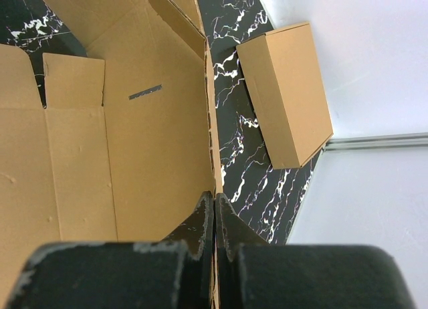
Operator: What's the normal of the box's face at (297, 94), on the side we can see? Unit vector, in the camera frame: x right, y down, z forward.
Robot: (0.68, -0.03, -0.74)
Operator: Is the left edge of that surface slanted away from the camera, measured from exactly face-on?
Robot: No.
